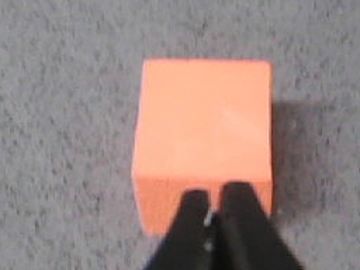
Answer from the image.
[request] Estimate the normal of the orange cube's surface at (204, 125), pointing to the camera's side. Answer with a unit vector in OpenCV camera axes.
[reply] [-0.05, -0.53, -0.85]
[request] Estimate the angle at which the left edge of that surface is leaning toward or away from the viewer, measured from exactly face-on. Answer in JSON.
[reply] {"direction": "away", "degrees": 2}
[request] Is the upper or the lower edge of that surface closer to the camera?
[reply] lower
